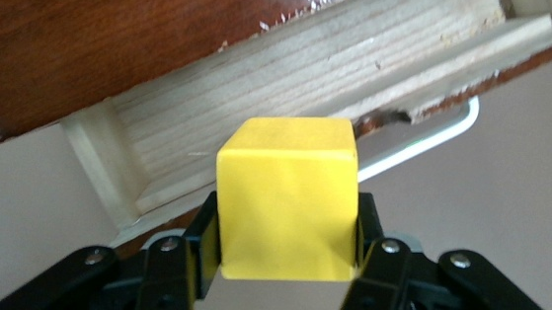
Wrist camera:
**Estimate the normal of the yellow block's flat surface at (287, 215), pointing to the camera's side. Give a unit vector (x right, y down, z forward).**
(-0.13, 0.30, -0.94)

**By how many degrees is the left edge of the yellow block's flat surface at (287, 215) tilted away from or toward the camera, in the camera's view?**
6° away.

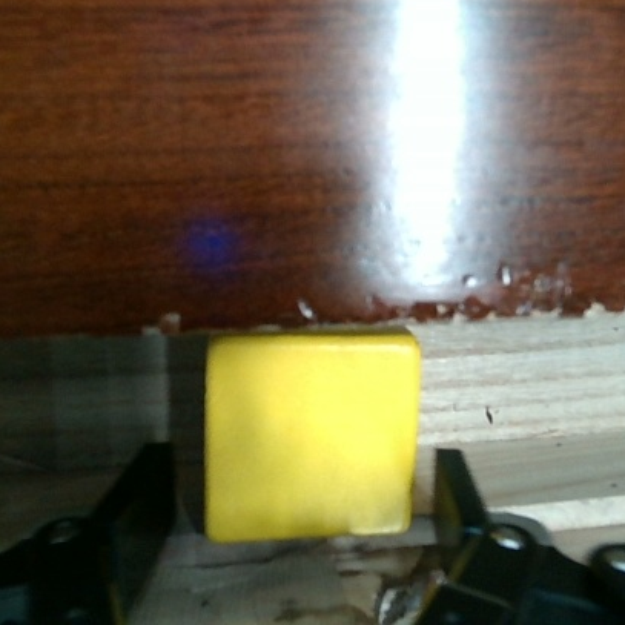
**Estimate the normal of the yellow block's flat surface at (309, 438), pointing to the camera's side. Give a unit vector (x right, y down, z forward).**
(0.09, 0.17, -0.98)

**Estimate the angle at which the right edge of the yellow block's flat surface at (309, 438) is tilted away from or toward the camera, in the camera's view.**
6° away.

